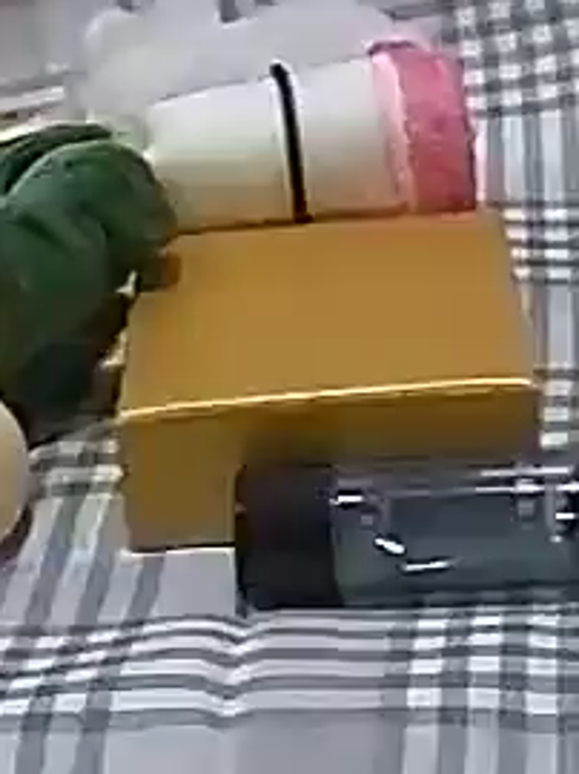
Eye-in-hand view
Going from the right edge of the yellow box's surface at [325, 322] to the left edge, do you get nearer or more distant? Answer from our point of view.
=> More distant.
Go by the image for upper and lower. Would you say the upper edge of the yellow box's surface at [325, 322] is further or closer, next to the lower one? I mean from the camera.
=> Further.
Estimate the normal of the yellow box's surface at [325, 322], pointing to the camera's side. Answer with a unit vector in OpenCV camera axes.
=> (-0.08, -0.86, -0.50)
